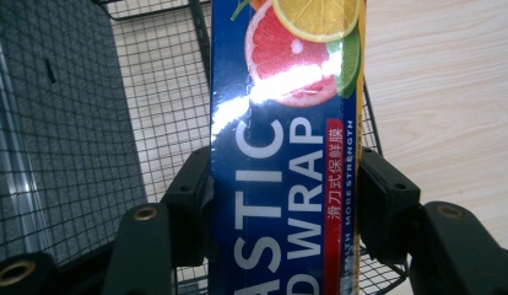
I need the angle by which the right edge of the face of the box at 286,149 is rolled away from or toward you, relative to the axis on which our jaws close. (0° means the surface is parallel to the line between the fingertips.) 3° toward
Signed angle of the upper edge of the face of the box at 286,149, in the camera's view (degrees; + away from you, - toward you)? 0
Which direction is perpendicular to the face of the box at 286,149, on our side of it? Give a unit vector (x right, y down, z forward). x=-0.06, y=0.00, z=-1.00
